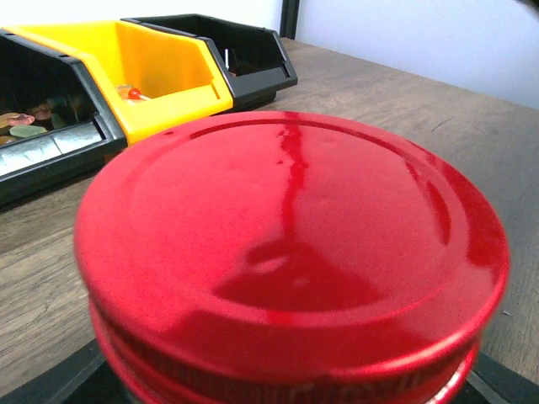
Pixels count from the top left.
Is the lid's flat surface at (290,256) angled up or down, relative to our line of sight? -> up
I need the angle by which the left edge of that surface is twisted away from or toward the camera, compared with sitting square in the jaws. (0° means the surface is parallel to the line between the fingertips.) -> 3 degrees toward the camera
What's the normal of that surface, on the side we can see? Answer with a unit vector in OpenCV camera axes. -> (0.04, -0.75, -0.67)
